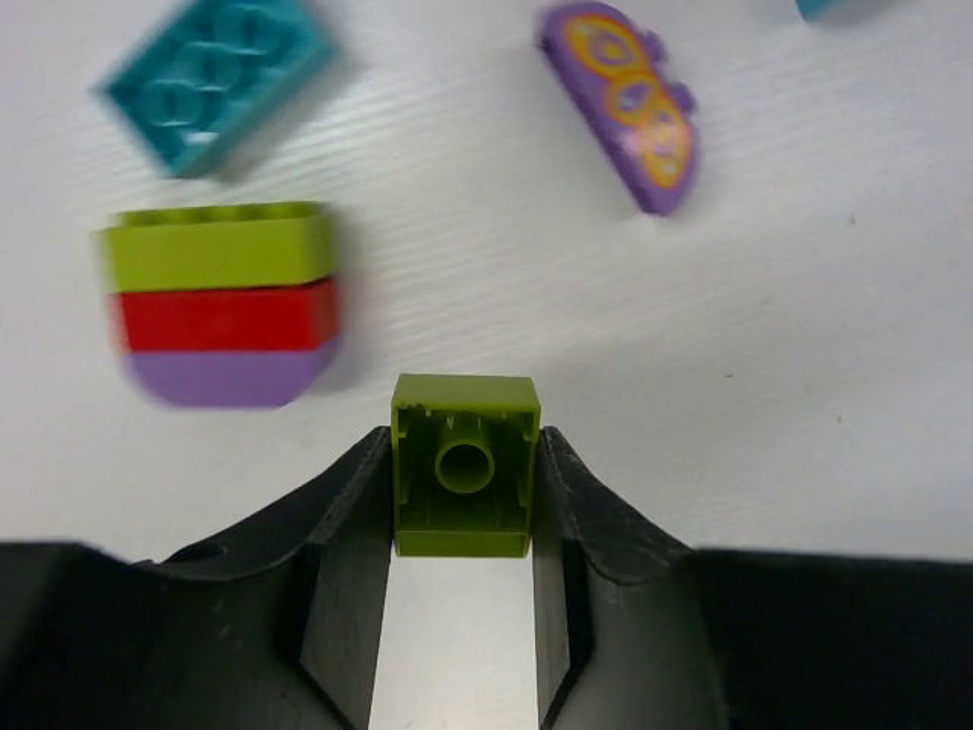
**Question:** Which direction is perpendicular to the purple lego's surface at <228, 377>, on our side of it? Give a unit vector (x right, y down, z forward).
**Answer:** x=-0.04, y=0.36, z=-0.93

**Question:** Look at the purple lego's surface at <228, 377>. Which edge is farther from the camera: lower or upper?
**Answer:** lower

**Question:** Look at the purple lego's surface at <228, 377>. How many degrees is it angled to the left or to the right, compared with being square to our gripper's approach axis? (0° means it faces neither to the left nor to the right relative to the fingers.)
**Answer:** 3° left

